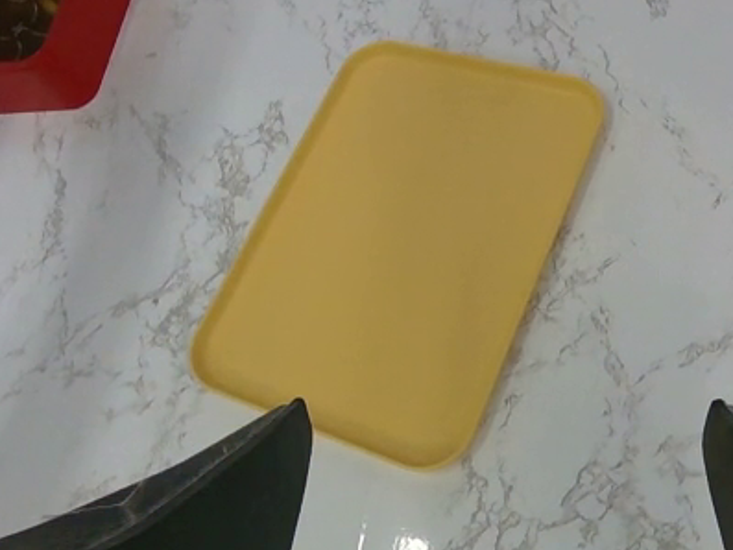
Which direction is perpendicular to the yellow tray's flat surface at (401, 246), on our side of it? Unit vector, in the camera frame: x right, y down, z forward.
[-0.35, -0.42, -0.84]
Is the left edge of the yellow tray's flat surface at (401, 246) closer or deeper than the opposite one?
Deeper
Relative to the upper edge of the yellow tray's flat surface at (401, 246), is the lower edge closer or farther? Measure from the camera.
Closer
